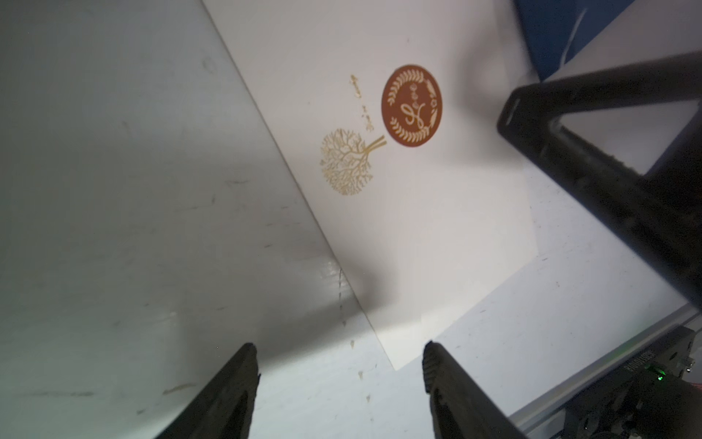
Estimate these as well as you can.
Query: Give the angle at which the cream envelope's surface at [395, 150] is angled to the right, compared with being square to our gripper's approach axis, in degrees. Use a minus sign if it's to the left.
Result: 20
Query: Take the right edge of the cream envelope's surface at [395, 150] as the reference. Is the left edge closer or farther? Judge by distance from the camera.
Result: closer
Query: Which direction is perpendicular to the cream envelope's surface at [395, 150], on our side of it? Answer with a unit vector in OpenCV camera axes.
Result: x=0.35, y=0.23, z=-0.91
